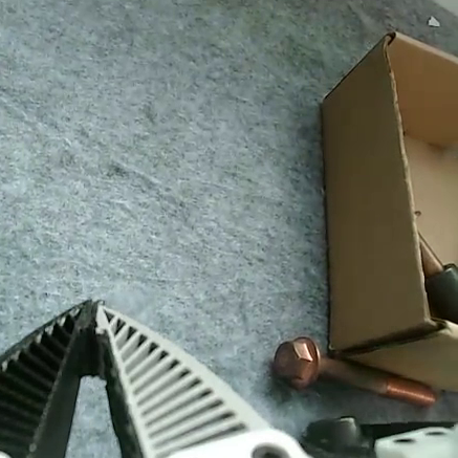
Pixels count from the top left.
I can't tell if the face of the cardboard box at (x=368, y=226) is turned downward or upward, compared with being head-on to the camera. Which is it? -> Up
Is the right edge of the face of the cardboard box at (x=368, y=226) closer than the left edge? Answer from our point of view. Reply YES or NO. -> YES
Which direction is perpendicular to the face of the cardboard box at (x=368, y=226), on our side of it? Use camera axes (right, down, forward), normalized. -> x=-0.88, y=-0.28, z=-0.39
